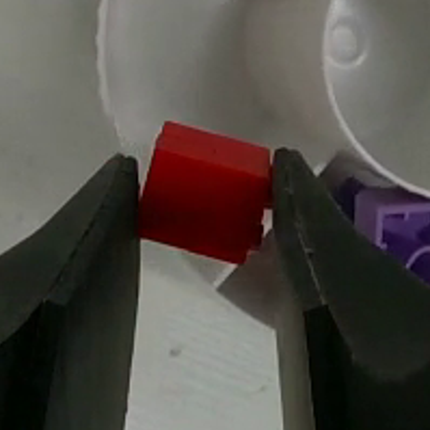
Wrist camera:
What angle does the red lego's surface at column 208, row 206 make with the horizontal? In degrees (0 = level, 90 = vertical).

13°

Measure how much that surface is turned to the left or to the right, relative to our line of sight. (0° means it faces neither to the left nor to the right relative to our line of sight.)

3° to the left

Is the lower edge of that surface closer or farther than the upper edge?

Farther

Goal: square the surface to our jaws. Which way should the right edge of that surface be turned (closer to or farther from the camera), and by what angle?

Turn it 1° farther from the camera

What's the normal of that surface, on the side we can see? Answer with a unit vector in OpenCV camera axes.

(-0.04, 0.34, -0.94)

